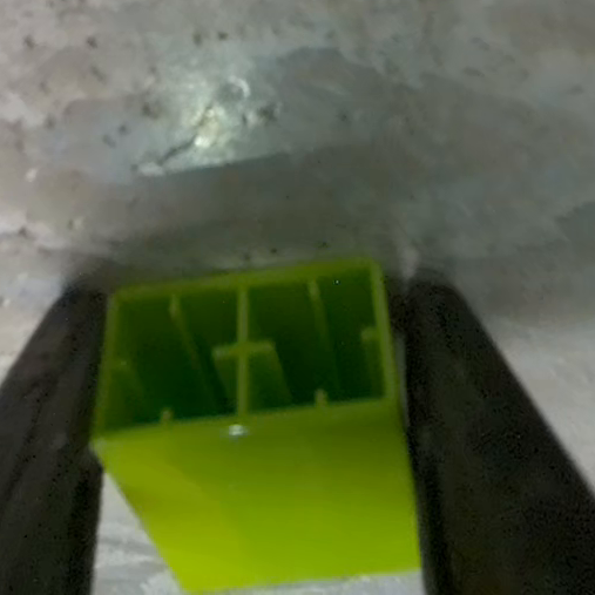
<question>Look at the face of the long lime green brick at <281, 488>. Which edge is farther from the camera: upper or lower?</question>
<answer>lower</answer>
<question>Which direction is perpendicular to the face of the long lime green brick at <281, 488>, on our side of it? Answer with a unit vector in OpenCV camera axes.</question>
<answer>[0.05, 0.83, -0.55]</answer>
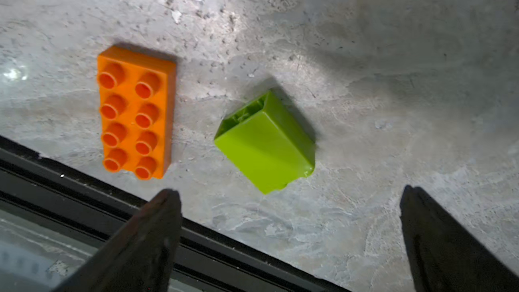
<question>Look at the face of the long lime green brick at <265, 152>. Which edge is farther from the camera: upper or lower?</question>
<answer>lower</answer>
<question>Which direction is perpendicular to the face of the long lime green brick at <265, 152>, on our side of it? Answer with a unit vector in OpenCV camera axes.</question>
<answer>[-0.15, 0.69, -0.71]</answer>
